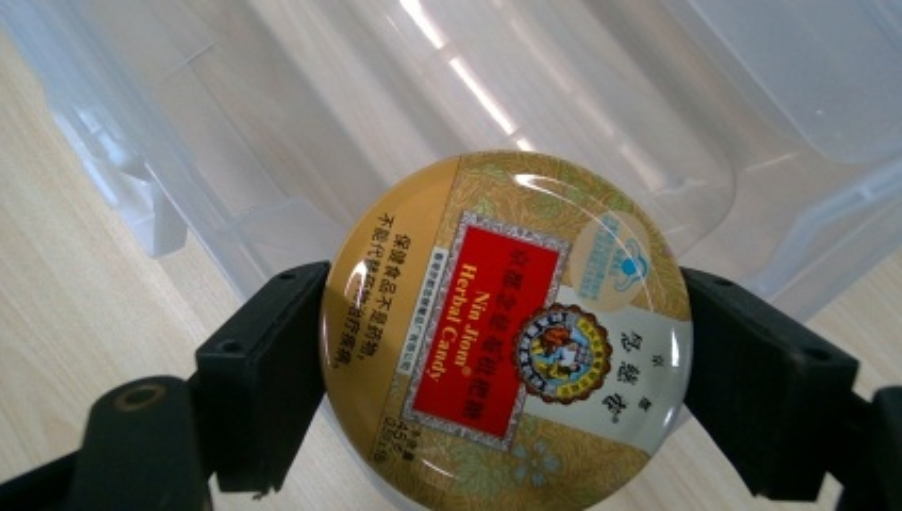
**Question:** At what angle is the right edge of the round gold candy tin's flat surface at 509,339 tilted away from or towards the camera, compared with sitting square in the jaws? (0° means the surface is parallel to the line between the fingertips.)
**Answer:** 3° towards

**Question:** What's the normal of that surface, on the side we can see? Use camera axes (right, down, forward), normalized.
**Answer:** x=-0.04, y=-0.06, z=-1.00

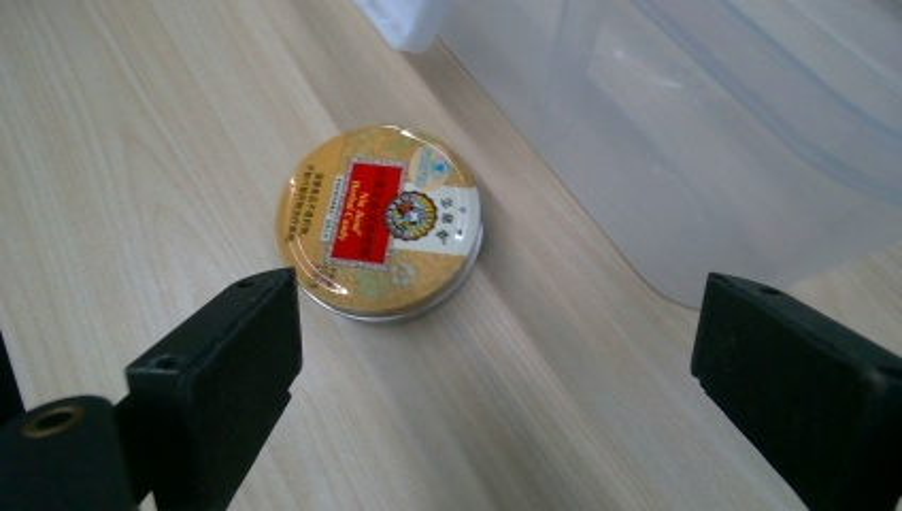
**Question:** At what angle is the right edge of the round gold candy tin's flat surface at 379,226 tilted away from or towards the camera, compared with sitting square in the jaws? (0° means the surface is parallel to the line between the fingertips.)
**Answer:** 3° towards

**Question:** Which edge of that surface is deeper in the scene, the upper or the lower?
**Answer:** upper

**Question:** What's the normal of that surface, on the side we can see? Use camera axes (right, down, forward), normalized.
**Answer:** x=-0.04, y=-0.35, z=-0.94

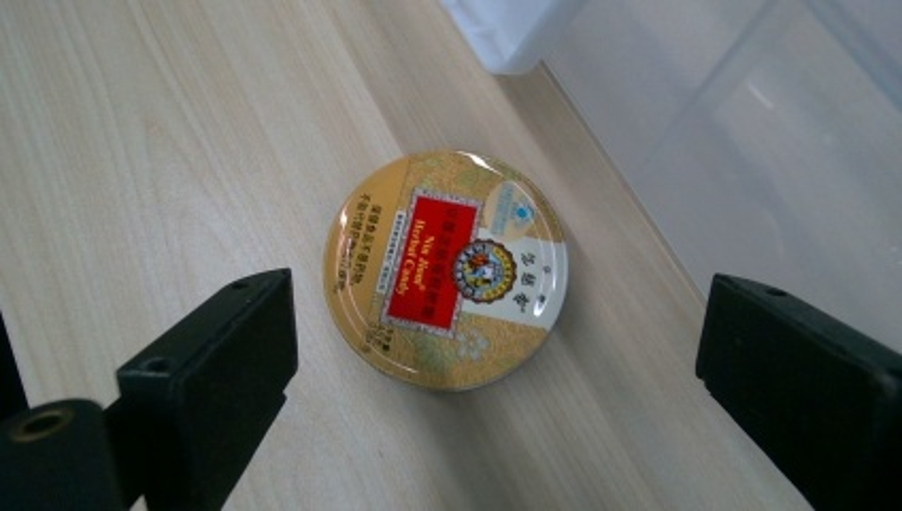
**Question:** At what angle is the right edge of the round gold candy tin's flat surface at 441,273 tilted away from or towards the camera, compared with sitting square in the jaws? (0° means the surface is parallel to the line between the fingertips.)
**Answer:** 2° towards

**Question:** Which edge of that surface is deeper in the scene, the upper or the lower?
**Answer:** upper

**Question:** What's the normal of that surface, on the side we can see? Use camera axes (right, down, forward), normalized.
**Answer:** x=-0.03, y=-0.24, z=-0.97

